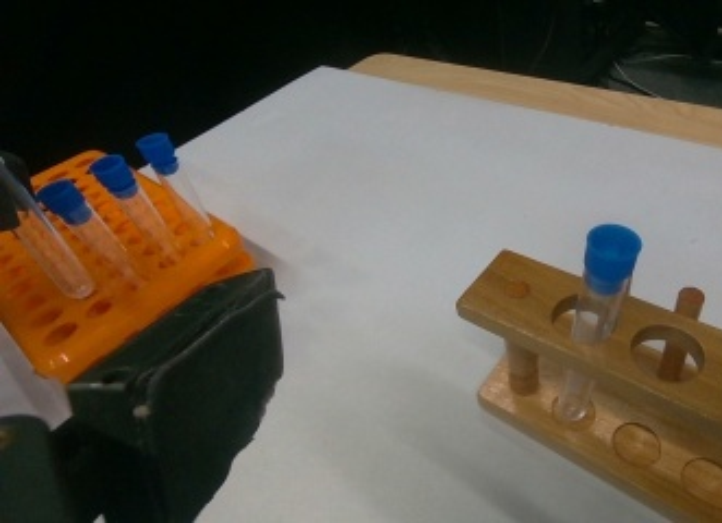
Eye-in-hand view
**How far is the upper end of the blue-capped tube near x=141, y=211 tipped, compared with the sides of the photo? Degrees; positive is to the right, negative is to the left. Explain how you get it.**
Ends: upper x=102, y=156; lower x=177, y=261
Result: -35

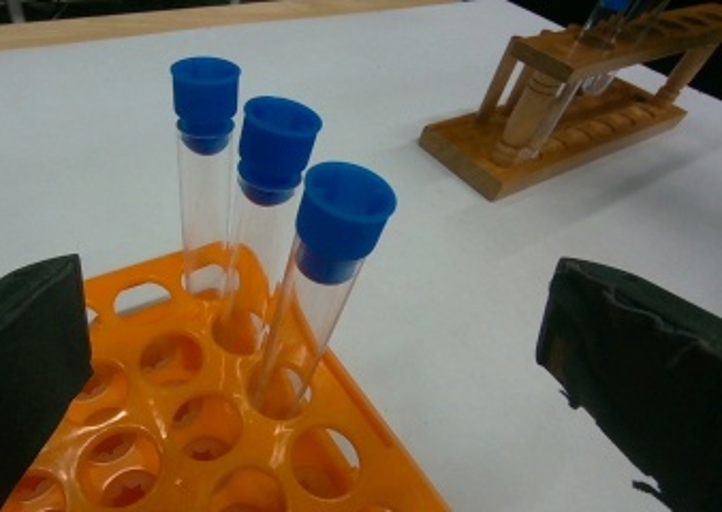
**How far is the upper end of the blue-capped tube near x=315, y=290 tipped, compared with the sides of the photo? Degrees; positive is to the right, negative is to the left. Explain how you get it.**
Ends: upper x=362, y=167; lower x=267, y=415
Result: 21

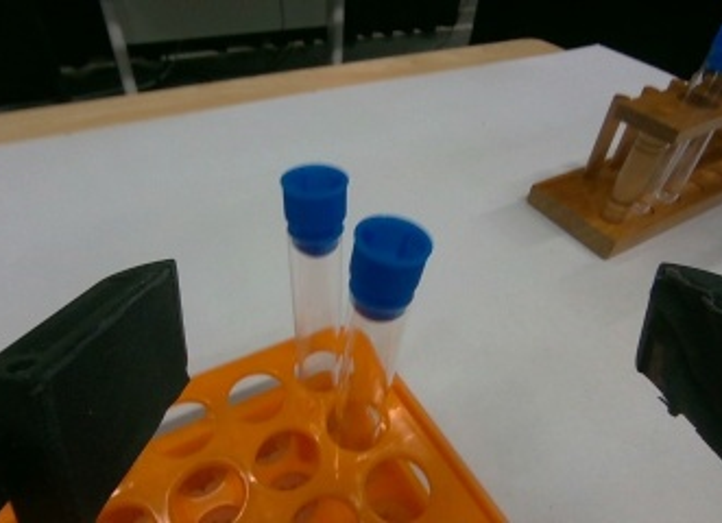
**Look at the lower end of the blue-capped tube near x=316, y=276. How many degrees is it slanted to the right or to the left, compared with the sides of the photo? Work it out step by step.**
Ends: lower x=318, y=389; upper x=314, y=164
Result: 1° to the right

